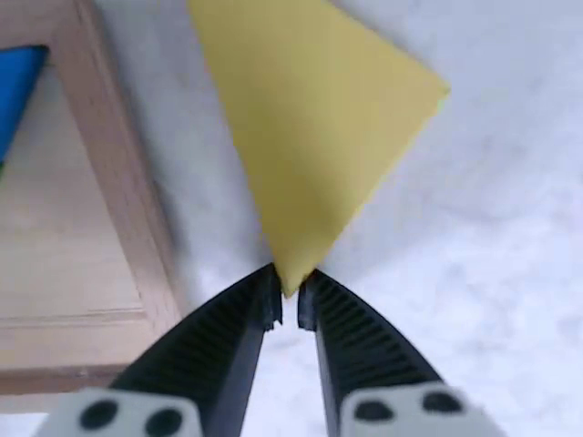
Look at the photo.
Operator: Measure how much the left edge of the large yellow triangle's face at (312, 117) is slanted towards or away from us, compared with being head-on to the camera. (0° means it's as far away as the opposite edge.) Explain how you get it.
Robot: Normal (right, down, forward): (-0.05, 0.45, -0.89)
Result: 0 degrees
